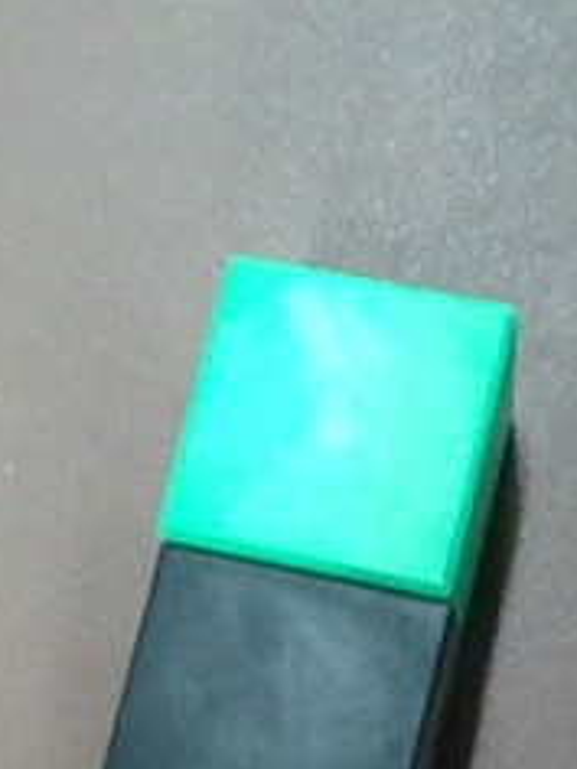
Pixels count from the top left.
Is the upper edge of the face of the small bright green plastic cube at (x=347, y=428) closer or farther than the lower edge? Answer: farther
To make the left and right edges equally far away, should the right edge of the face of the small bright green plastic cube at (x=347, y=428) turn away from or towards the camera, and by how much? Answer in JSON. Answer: {"turn": "away", "degrees": 6}
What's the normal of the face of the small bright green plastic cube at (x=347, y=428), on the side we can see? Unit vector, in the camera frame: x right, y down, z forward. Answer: [-0.15, -0.32, -0.94]
